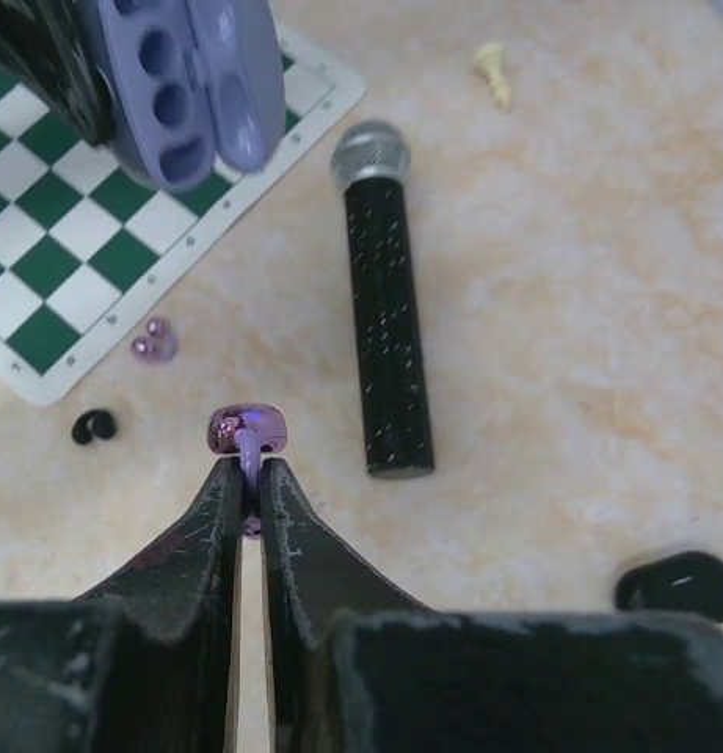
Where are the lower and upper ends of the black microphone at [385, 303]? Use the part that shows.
[402, 478] and [367, 121]
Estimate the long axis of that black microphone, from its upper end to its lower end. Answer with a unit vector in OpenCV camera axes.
[0.08, 0.96, -0.28]
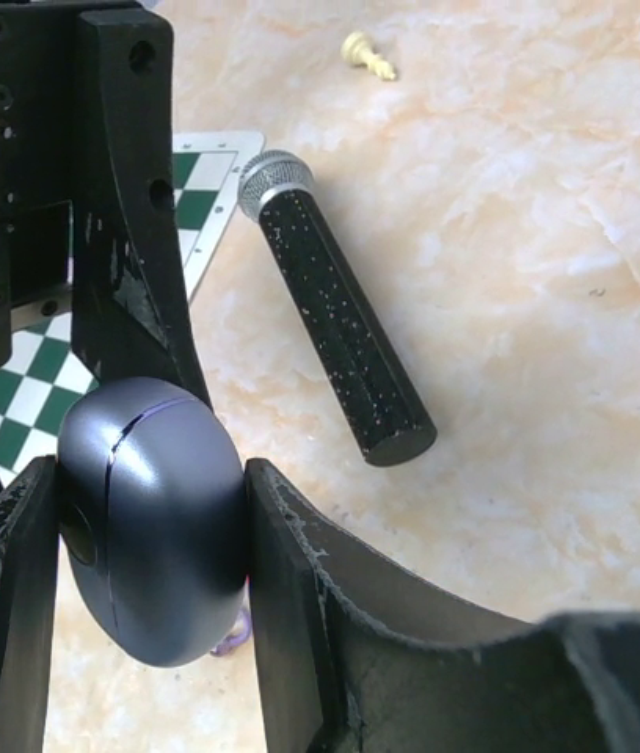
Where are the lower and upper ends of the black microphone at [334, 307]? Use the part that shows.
[405, 461] and [263, 153]
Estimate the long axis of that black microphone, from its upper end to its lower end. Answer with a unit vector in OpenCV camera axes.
[0.33, 0.80, -0.49]
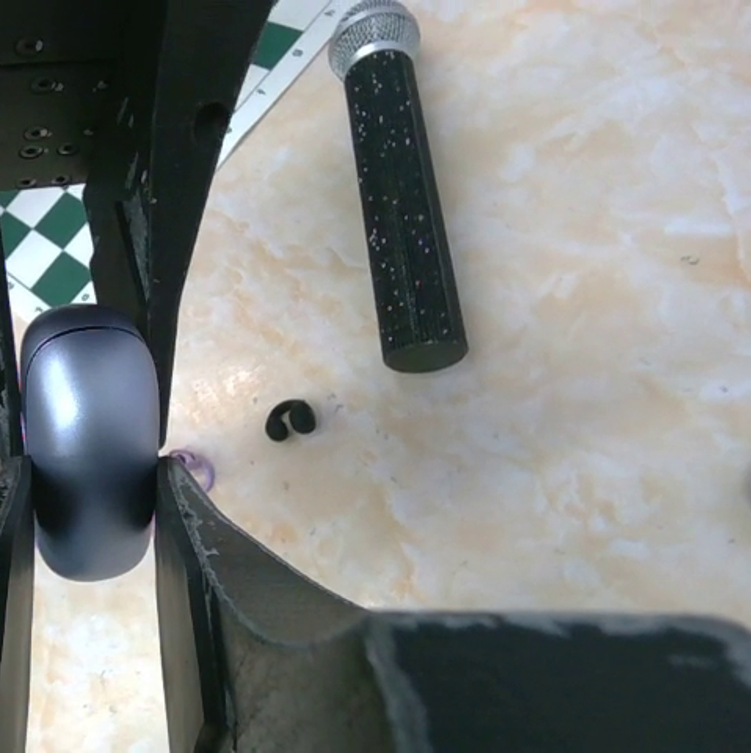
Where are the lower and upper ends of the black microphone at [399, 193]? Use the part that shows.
[431, 371] and [363, 0]
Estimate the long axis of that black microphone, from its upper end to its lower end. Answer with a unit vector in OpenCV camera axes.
[0.13, 0.92, -0.36]
